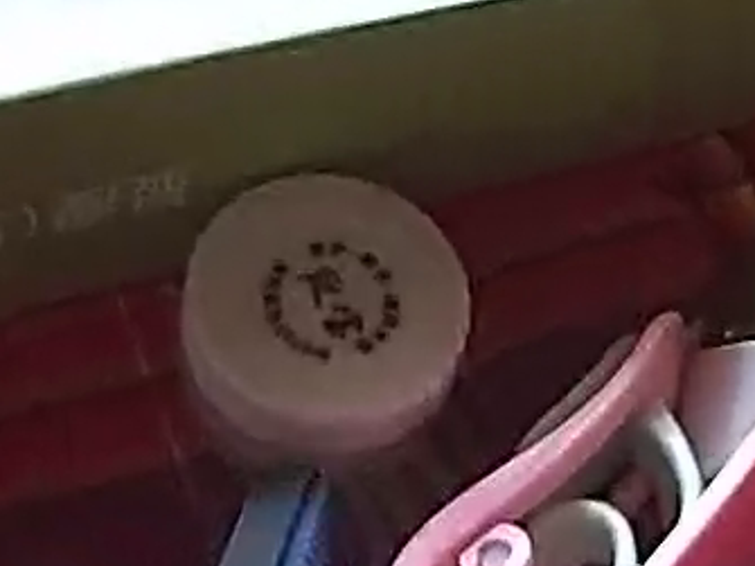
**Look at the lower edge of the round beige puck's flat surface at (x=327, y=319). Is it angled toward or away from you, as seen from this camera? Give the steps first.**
Normal (right, down, forward): [0.16, -0.45, -0.88]
Result: Toward.

